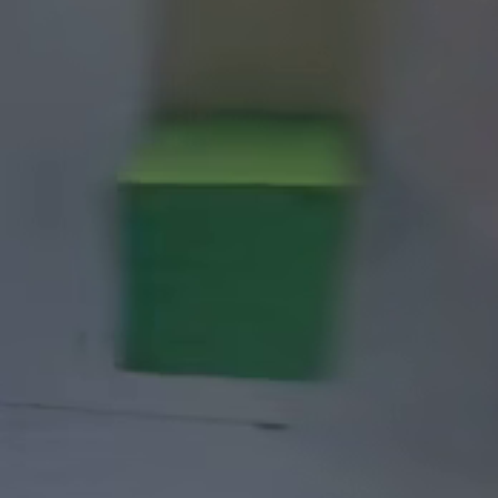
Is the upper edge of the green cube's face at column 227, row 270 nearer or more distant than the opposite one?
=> Nearer
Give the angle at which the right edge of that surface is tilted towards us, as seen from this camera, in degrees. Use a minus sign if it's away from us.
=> 4
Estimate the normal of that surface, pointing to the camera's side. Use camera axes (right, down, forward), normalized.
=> (-0.05, 0.37, -0.93)
